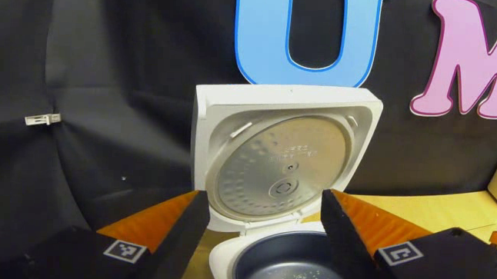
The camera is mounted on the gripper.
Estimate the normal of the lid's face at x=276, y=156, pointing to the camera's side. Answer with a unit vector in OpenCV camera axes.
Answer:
(0.35, 0.57, -0.75)
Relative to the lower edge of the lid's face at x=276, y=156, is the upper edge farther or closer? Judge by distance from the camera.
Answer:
Closer.
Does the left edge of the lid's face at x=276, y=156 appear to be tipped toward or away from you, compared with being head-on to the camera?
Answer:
Toward me.
